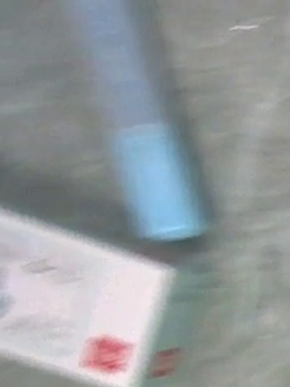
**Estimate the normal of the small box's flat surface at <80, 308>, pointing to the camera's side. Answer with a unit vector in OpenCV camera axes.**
(-0.46, -0.08, -0.89)

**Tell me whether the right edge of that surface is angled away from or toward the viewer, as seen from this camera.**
toward

